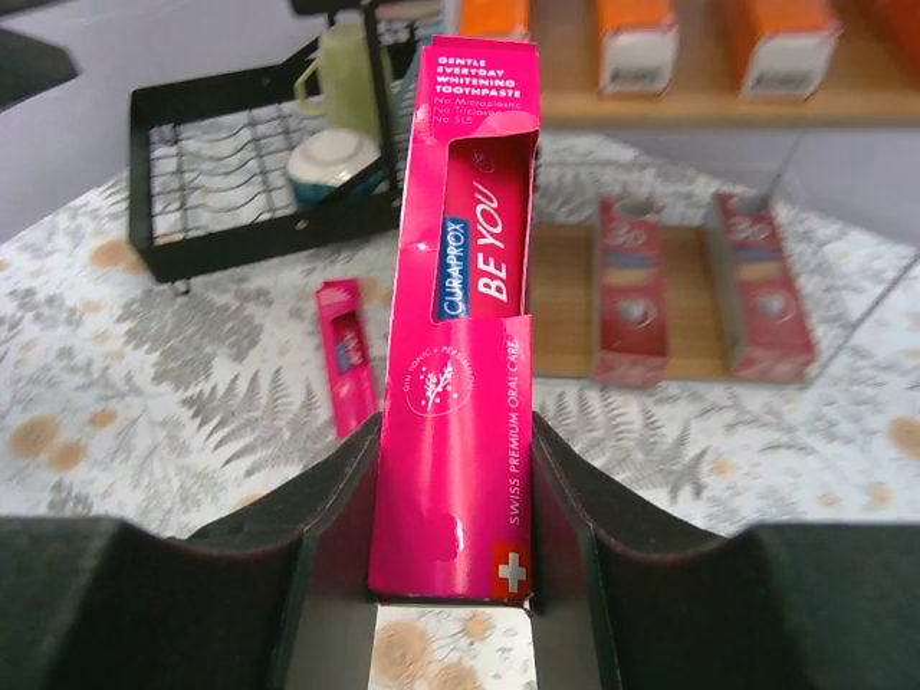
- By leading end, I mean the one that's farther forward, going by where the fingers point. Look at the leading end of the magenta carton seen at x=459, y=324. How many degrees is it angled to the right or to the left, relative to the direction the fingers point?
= 2° right
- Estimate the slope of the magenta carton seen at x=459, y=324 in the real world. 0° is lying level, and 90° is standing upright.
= 9°
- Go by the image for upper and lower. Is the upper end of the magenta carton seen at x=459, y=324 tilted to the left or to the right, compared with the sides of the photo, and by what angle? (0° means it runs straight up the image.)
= 2° right
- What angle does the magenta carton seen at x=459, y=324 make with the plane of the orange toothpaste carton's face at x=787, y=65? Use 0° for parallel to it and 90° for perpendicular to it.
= 76°
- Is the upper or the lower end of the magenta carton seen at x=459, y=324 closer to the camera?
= lower
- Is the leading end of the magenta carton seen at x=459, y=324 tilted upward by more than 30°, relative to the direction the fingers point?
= no
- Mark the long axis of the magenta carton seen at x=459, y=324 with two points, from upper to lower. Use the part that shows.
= x=470, y=38 and x=449, y=599
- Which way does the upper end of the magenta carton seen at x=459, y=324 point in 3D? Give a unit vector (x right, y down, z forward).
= x=0.03, y=-0.89, z=0.46
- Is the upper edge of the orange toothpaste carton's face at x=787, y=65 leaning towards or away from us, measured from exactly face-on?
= towards
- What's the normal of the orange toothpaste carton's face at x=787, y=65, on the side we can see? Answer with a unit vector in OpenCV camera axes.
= x=-0.19, y=0.77, z=-0.61
